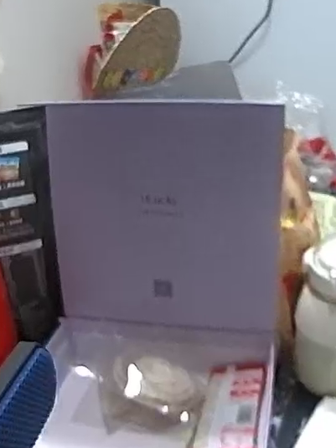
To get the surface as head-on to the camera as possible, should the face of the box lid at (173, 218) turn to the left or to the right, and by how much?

Turn it 14 deg to the right

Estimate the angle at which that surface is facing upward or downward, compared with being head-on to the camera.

20 deg downward

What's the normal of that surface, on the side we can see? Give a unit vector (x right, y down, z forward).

(-0.24, 0.34, -0.91)

